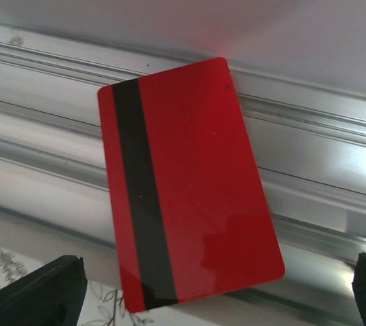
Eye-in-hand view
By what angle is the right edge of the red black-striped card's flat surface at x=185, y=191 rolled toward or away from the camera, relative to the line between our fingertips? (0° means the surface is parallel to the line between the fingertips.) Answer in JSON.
{"direction": "toward", "degrees": 2}

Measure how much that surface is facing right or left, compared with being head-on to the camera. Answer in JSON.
{"direction": "left", "degrees": 10}

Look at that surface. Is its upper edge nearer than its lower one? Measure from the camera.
No

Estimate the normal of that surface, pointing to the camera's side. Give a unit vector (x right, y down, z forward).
[-0.18, -0.32, -0.93]

